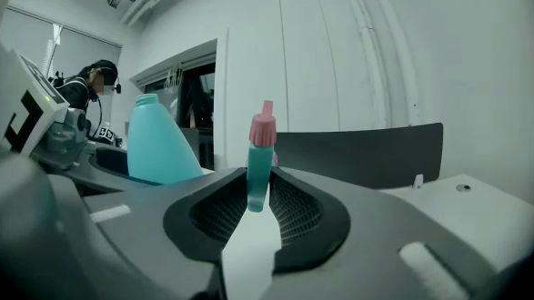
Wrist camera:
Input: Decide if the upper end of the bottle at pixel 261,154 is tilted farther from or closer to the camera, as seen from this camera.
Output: closer to the camera
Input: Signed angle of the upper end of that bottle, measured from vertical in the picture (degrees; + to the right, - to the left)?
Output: 9
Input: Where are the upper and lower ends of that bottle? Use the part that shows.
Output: 269,101 and 252,211
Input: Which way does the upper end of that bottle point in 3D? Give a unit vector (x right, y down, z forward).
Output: [0.14, -0.81, -0.57]
